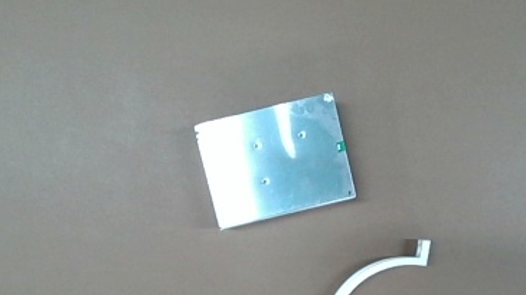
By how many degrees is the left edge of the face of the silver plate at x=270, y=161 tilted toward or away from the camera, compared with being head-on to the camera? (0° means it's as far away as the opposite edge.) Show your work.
Normal (right, down, forward): (-0.03, -0.07, -1.00)
Result: Away from the camera by 1°.
